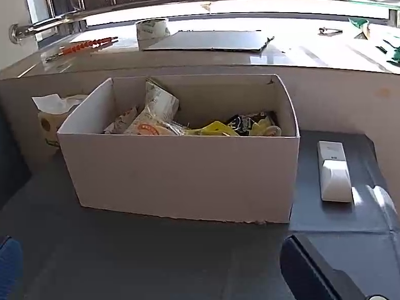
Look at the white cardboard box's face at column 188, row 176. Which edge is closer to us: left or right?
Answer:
Right.
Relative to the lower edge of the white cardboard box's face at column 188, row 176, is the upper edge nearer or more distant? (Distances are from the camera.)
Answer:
Nearer.
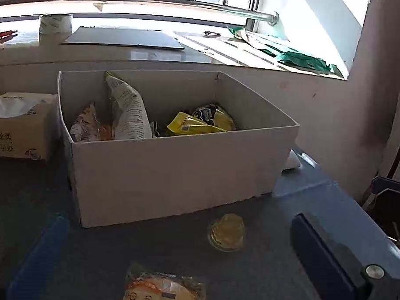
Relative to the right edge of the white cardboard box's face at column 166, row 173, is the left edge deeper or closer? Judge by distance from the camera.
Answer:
Closer.
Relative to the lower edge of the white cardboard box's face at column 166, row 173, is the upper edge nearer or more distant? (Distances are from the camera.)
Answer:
Nearer.
